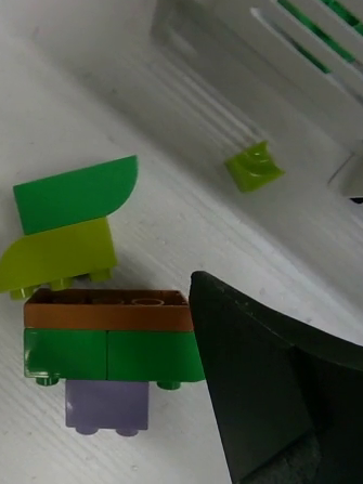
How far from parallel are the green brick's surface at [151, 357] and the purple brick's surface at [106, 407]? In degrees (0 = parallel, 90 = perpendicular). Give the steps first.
Normal (right, down, forward): x=0.17, y=0.06, z=-0.98
Other normal: x=0.14, y=0.09, z=-0.99
Result: 3 degrees
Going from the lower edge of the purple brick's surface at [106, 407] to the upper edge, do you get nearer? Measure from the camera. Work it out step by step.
Normal (right, down, forward): x=0.14, y=0.09, z=-0.99
Result: yes
